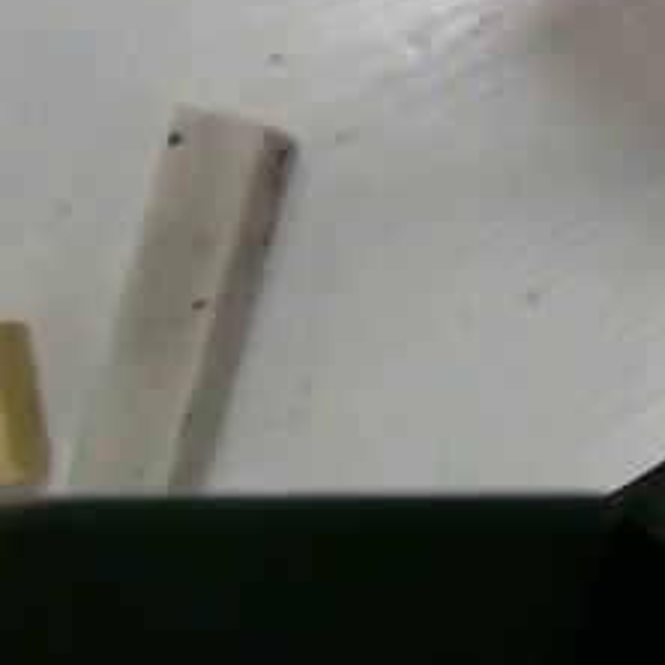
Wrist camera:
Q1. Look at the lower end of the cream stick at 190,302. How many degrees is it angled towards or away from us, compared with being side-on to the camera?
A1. 4° away

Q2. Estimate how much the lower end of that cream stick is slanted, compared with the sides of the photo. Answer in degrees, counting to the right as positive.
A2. -17

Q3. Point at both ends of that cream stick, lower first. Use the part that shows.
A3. 130,497 and 245,119

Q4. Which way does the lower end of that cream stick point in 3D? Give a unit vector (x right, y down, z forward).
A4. [-0.22, 0.97, 0.08]

